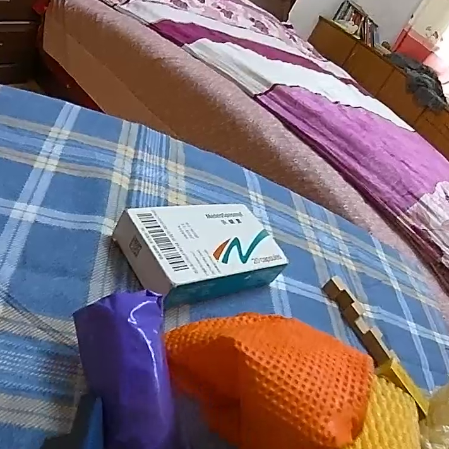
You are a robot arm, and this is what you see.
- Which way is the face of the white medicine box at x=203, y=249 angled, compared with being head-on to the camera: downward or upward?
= Up.
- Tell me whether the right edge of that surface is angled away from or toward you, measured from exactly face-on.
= Away.
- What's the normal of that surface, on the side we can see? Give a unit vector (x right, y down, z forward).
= x=0.49, y=-0.69, z=-0.53
